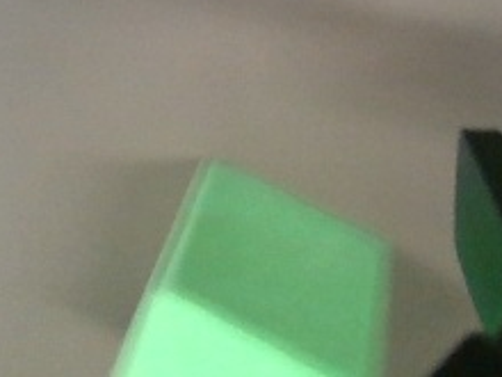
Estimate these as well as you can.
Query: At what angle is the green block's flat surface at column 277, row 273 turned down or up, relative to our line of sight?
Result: 47 degrees up.
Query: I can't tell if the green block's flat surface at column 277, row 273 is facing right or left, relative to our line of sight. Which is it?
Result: Right.
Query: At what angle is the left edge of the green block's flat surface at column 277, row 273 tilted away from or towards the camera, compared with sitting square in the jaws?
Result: 21 degrees towards the camera.
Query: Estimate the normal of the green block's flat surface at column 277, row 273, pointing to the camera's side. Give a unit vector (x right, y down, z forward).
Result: x=0.35, y=-0.73, z=-0.59
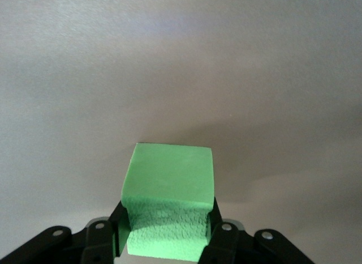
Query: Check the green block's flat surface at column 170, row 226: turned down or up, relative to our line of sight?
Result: Down.
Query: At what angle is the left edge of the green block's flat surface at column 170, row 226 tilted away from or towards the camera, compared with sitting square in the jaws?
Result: 5 degrees away from the camera.
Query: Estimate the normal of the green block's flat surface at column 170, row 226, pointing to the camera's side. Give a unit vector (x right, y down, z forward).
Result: x=-0.09, y=0.40, z=-0.91
